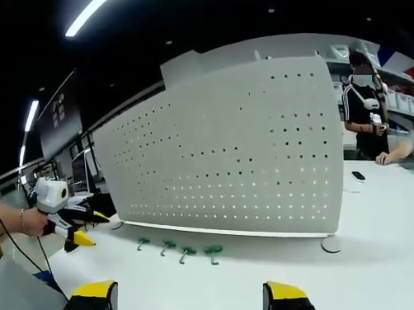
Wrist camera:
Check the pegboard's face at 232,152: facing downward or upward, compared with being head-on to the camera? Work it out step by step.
Normal (right, down, forward): [-0.40, 0.19, -0.90]
Result: down
